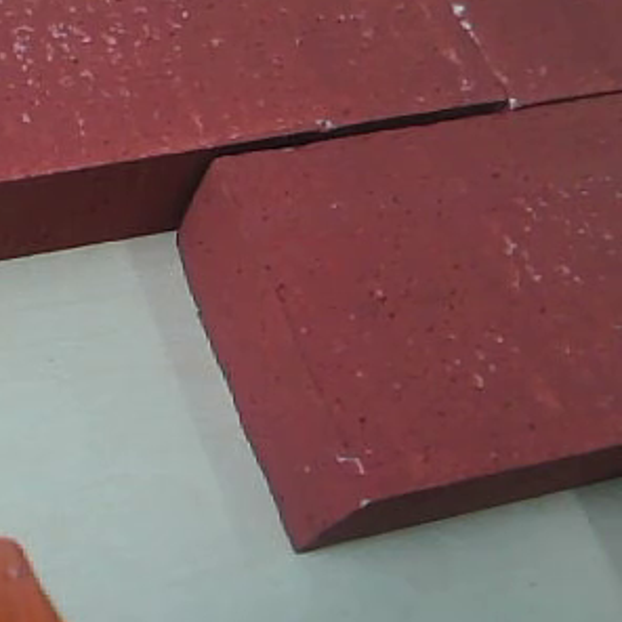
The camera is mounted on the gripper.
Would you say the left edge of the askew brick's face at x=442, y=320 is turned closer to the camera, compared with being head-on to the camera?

Yes.

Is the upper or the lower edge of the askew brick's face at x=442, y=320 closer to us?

Lower.

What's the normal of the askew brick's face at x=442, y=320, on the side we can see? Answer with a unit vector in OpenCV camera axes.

[0.37, -0.48, -0.80]

